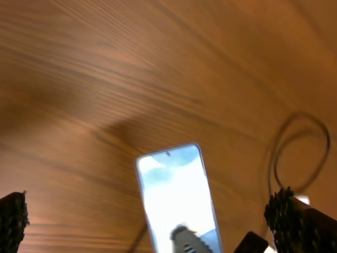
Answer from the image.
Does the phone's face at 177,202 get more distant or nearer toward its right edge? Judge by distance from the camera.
More distant.
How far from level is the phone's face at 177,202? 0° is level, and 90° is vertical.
24 degrees.
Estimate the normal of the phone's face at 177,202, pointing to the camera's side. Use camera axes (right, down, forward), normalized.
x=0.18, y=0.02, z=-0.98
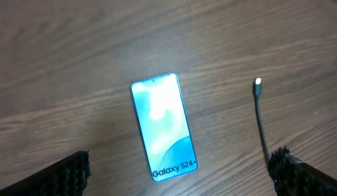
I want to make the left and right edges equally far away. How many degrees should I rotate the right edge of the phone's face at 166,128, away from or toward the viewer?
Turn it toward the viewer by 7 degrees.
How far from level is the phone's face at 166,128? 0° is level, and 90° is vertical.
2 degrees.
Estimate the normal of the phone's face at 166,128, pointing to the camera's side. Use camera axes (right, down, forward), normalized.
x=0.13, y=-0.07, z=-0.99
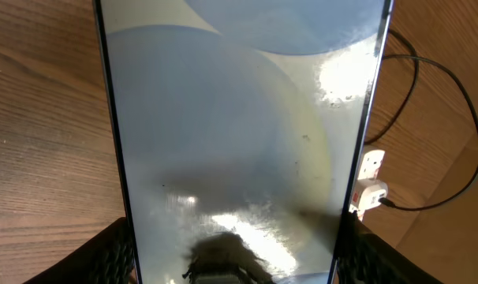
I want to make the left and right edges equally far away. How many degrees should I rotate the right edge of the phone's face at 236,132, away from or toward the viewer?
Turn it toward the viewer by 3 degrees.
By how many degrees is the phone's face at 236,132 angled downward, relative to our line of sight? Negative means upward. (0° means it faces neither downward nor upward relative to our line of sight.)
17
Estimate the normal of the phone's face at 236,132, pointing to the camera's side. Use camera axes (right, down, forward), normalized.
x=0.05, y=0.33, z=-0.94
